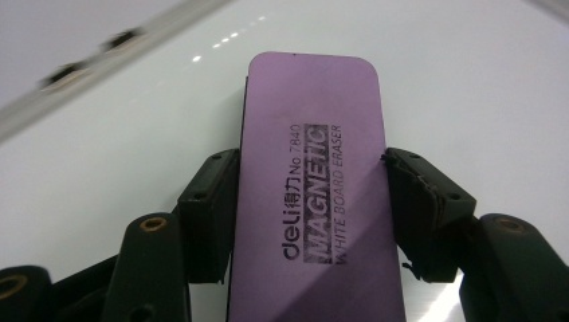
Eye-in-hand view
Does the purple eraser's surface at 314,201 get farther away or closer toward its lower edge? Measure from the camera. Closer
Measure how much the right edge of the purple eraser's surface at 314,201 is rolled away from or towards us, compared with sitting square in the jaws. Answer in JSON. {"direction": "away", "degrees": 3}
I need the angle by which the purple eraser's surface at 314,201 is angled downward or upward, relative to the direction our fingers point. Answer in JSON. {"direction": "up", "degrees": 40}
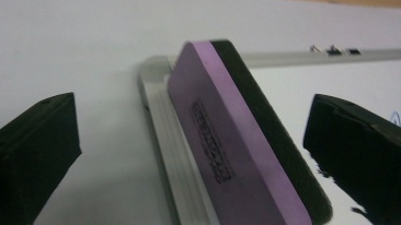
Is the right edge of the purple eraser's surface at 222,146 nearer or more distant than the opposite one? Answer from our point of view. Nearer
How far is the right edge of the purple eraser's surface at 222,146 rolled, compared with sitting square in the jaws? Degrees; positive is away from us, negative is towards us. -63
